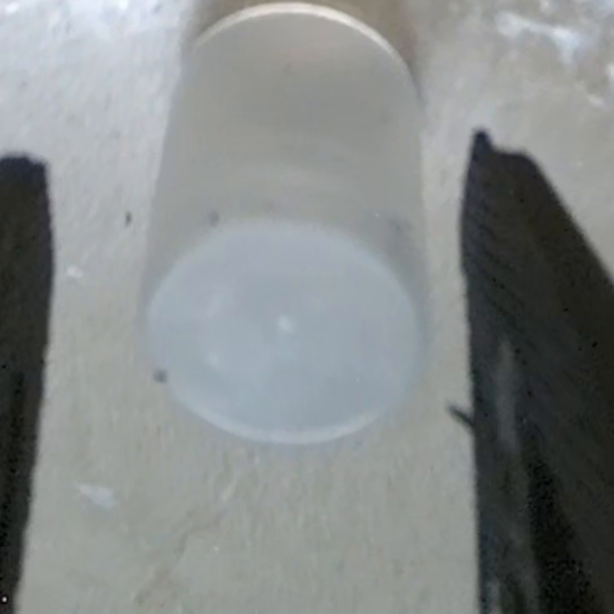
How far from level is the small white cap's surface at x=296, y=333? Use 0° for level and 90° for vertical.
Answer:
5 deg.
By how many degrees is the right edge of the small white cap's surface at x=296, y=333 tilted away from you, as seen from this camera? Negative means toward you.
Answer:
-4
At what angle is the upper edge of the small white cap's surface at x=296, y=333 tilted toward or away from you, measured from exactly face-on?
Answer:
44 deg toward me.
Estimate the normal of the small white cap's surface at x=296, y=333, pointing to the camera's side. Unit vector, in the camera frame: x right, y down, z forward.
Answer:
(-0.04, 0.69, -0.73)
